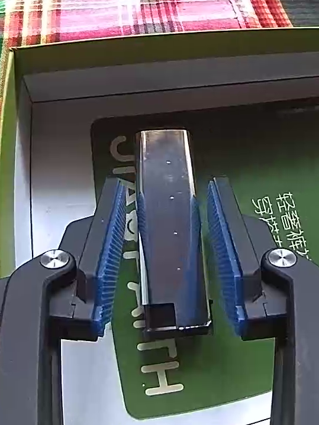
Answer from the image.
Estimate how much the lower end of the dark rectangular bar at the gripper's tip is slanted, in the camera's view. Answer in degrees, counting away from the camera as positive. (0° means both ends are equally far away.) -14
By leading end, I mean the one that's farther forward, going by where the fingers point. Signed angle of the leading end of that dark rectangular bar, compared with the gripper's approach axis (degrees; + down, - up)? -40
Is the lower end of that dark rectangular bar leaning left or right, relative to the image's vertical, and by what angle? right by 7 degrees
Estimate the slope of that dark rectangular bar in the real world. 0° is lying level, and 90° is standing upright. 0 degrees
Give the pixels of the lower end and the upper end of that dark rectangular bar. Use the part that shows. (x=184, y=339) and (x=157, y=129)
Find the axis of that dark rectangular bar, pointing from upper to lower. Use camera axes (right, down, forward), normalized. [0.11, 0.95, -0.28]
